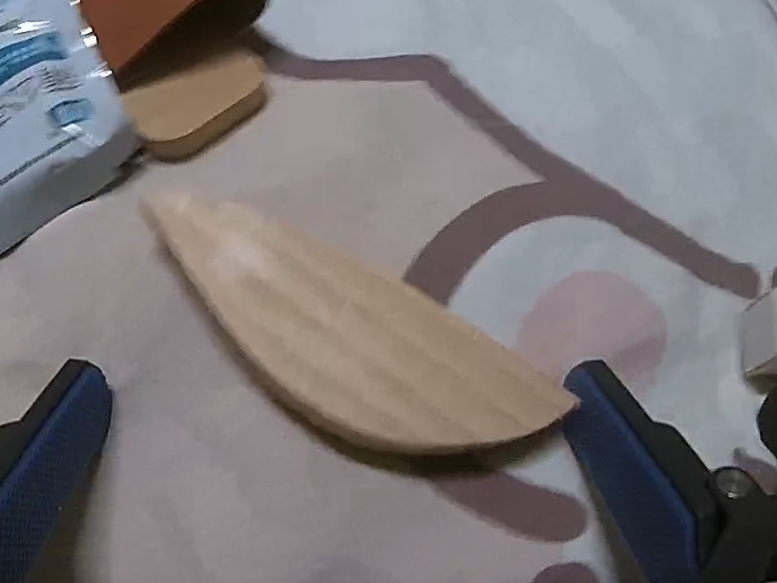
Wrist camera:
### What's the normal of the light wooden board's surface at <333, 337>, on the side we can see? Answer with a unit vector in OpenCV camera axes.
x=0.08, y=-0.42, z=-0.90

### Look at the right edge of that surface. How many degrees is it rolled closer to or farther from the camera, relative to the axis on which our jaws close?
2° closer

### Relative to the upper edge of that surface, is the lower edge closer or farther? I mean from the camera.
closer

